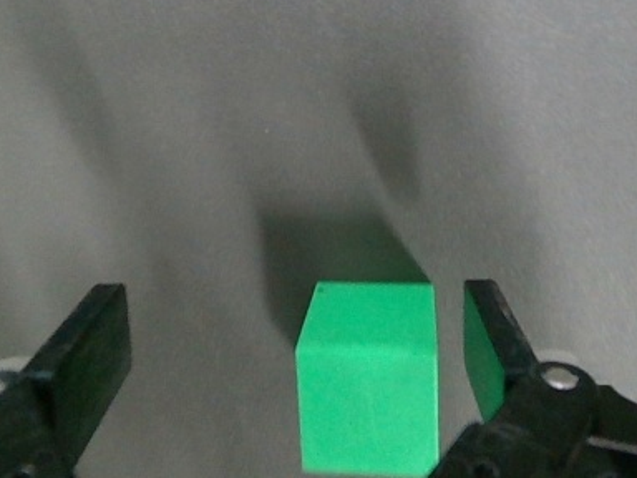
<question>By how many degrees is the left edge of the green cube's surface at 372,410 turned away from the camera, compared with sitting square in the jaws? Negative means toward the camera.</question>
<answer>6</answer>
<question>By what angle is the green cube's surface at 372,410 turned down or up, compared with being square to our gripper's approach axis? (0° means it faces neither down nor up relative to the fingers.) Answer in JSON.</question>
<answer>{"direction": "down", "degrees": 1}</answer>
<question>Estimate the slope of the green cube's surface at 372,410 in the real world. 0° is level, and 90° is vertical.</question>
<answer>3°</answer>
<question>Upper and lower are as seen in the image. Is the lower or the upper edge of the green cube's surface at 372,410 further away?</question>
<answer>the lower edge</answer>
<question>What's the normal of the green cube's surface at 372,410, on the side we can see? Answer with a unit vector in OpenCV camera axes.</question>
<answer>[-0.13, 0.33, -0.94]</answer>
